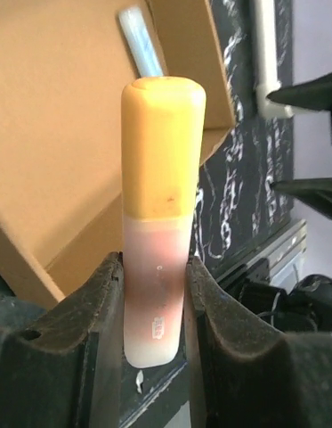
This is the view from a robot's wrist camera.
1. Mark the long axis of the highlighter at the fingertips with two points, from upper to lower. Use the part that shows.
[167, 76] and [150, 368]
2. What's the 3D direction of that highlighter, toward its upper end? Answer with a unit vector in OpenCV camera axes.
[0.06, -0.85, -0.52]
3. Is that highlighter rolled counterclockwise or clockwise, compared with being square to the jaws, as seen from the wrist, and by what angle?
clockwise by 3 degrees
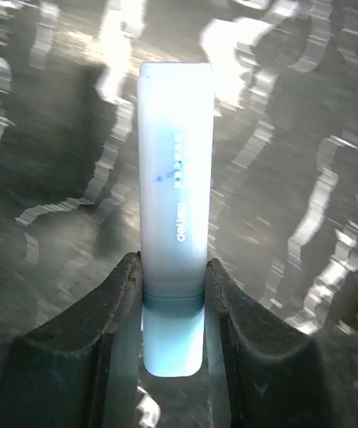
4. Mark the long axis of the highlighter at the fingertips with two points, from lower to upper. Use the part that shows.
[172, 376] and [179, 62]
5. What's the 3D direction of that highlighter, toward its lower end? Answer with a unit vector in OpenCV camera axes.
[-0.02, 0.93, 0.36]
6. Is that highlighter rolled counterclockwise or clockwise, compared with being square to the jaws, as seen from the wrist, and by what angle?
clockwise by 1 degree
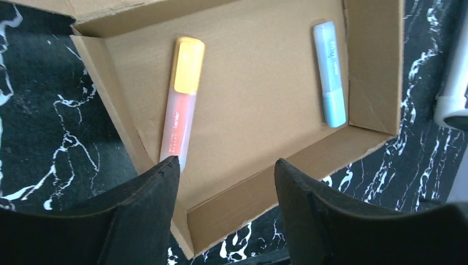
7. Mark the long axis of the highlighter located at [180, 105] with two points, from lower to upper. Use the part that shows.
[170, 170] and [191, 38]
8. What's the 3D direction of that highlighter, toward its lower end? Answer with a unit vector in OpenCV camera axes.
[-0.20, 0.96, 0.18]
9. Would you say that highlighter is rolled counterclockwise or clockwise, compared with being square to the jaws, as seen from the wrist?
clockwise
